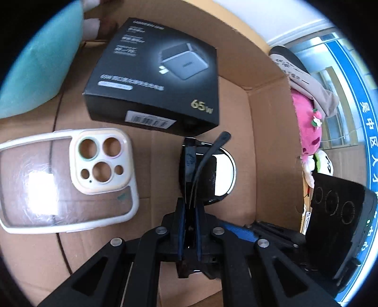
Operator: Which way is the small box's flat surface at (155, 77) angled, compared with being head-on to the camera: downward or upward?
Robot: up
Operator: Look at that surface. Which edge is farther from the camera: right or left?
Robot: right
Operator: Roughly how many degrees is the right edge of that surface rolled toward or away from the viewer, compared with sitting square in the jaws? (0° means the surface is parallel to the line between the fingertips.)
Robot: 29° away
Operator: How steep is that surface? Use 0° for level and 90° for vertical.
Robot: 3°
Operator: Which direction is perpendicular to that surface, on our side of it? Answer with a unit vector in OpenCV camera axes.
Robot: (0.50, -0.11, -0.86)
